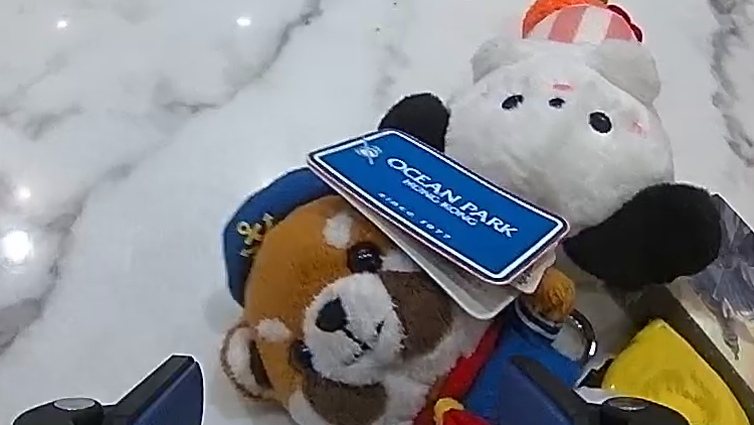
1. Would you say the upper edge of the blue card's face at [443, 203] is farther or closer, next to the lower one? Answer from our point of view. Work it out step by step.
Normal (right, down, forward): (0.16, -0.78, -0.60)
Result: farther
